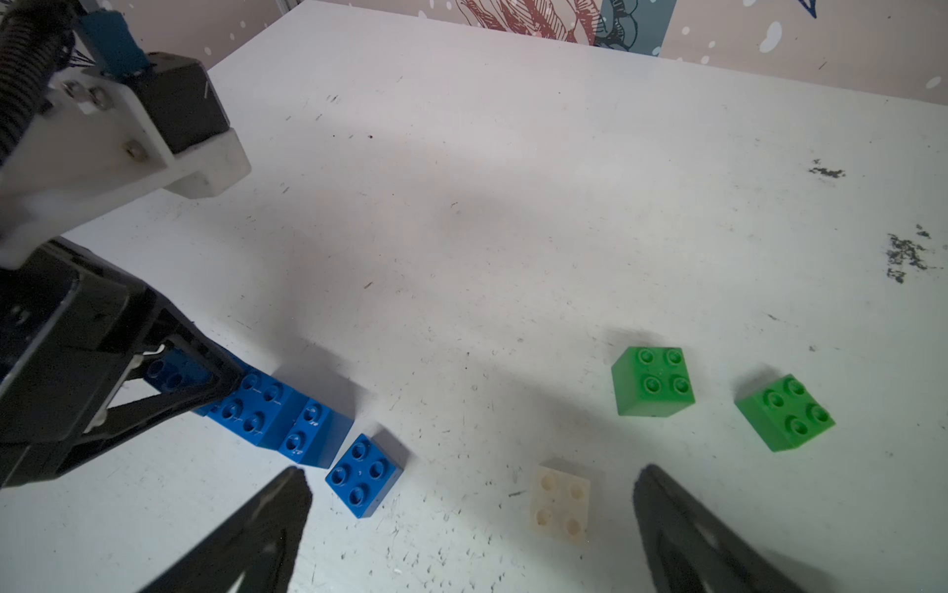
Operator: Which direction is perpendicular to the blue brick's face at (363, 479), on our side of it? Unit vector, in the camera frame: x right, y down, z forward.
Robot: (-0.05, -0.51, -0.86)
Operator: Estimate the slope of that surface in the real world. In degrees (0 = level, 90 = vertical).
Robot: 1°
